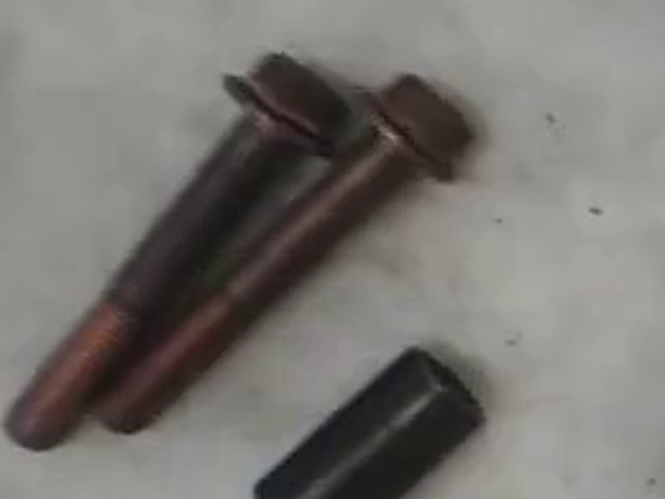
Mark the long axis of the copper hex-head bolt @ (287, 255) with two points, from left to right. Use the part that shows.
(110, 425) and (449, 98)
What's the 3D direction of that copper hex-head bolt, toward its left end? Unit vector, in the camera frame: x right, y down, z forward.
(-0.68, 0.70, 0.23)
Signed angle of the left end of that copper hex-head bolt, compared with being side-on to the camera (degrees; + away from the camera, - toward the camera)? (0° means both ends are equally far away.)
15
